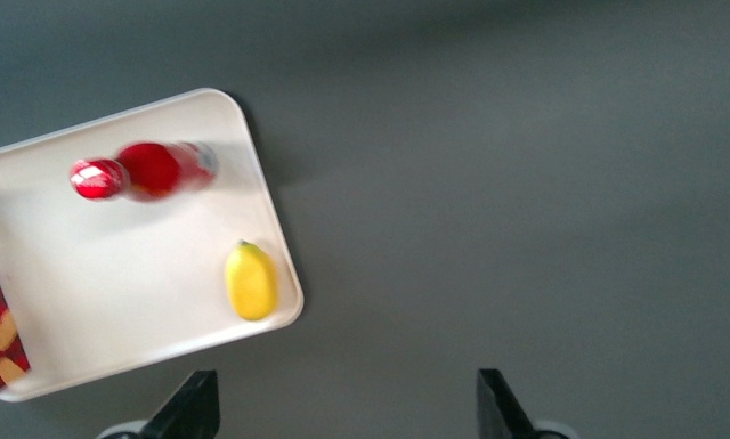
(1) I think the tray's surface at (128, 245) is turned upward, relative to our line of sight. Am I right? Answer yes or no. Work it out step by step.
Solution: Normal (right, down, forward): x=0.04, y=0.15, z=-0.99
Result: No
